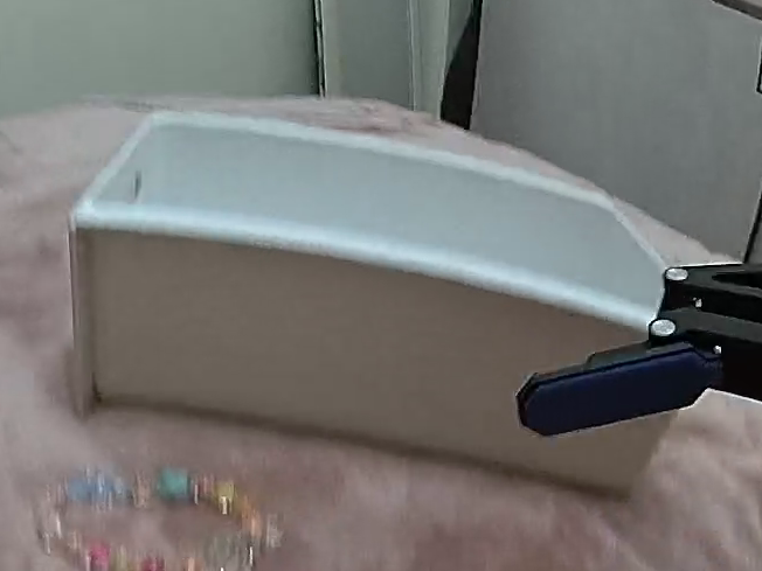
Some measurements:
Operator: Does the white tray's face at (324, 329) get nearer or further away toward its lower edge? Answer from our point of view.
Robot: Further away
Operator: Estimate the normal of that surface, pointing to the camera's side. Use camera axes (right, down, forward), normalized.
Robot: (0.04, 0.54, -0.84)
